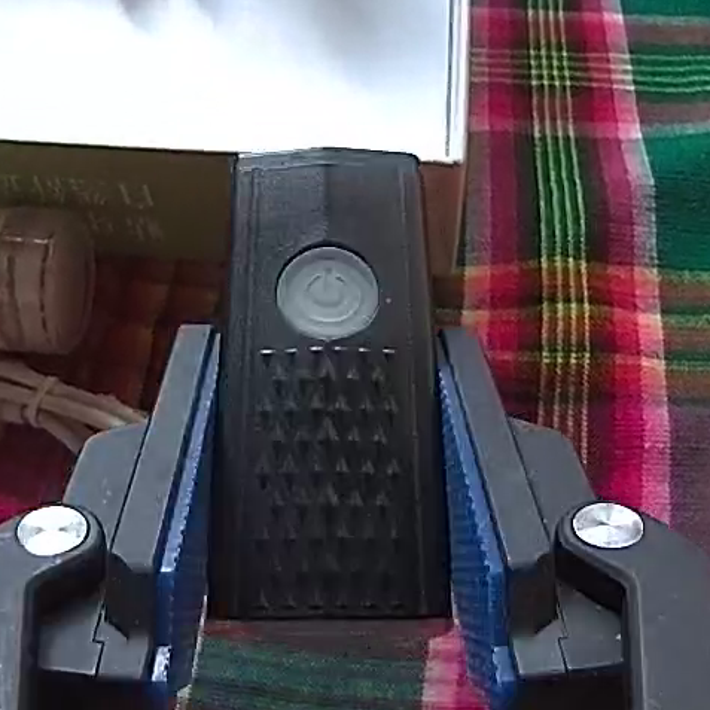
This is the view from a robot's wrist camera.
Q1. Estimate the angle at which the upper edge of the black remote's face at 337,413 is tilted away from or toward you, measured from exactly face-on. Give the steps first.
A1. Normal (right, down, forward): [-0.01, -0.36, -0.93]
Result: Away by 17 deg.

